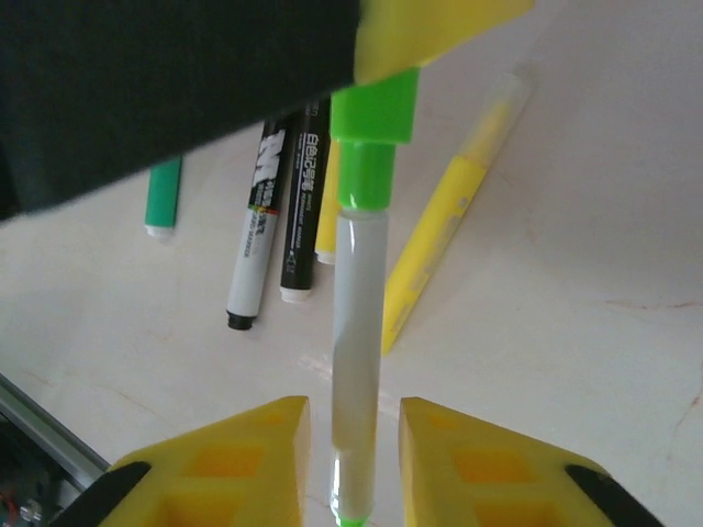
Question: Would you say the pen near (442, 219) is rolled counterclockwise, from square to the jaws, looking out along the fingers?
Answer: nope

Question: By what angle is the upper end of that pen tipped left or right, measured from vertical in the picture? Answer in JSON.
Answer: {"direction": "right", "degrees": 28}

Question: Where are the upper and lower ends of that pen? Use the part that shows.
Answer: (518, 75) and (374, 347)

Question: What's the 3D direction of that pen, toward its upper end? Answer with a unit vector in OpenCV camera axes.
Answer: [0.44, -0.88, -0.18]

